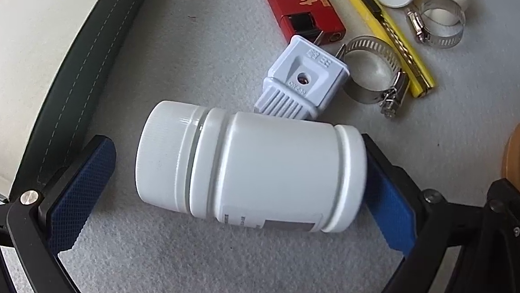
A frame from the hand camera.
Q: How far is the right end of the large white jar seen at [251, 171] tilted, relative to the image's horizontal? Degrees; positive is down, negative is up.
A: 9
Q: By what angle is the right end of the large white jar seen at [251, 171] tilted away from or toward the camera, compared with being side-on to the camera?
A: 0°
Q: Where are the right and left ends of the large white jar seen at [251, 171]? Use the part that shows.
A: [366, 183] and [137, 147]
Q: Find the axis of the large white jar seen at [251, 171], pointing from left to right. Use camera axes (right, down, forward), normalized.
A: x=0.99, y=0.16, z=0.01
